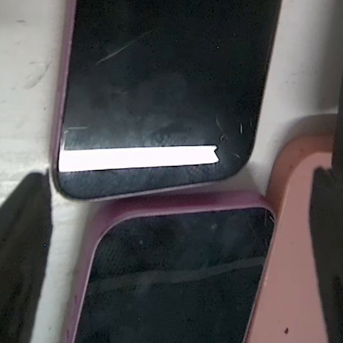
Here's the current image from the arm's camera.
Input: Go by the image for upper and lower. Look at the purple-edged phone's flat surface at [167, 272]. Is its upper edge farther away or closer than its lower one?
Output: closer
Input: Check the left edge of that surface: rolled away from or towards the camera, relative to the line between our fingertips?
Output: towards
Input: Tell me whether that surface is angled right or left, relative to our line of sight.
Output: right
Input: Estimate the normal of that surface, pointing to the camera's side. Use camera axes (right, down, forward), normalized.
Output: x=0.36, y=0.57, z=-0.74
